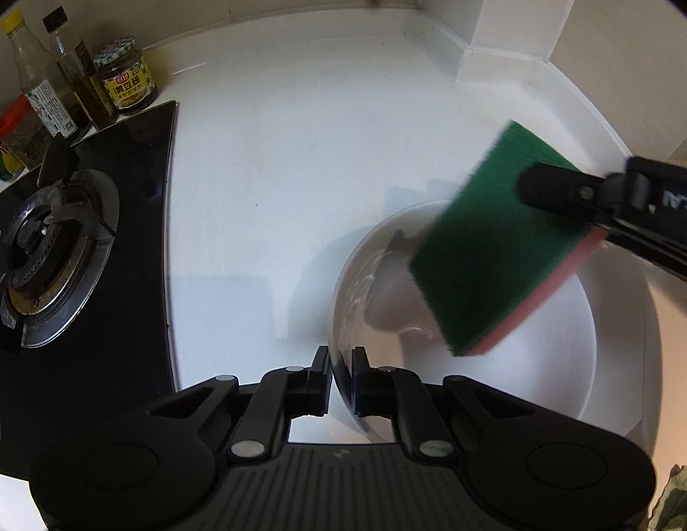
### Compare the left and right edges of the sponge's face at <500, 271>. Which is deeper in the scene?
Left

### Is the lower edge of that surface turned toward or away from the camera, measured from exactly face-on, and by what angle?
Away by 2 degrees

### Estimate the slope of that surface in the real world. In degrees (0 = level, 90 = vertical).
55 degrees

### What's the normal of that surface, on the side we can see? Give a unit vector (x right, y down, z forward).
(-0.73, 0.02, -0.68)

